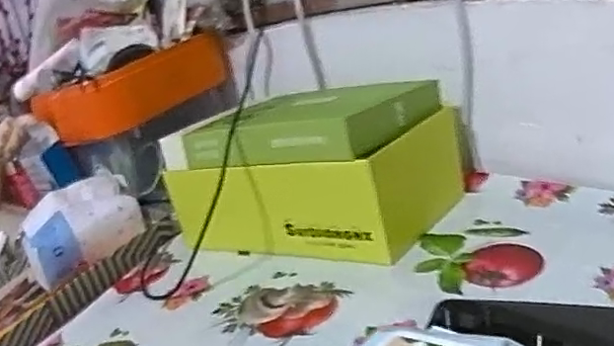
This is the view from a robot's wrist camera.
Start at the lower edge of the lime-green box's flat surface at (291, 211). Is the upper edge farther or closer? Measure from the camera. Closer.
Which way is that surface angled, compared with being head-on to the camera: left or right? Left.
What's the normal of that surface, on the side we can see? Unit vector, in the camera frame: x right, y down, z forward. x=-0.58, y=0.42, z=-0.69
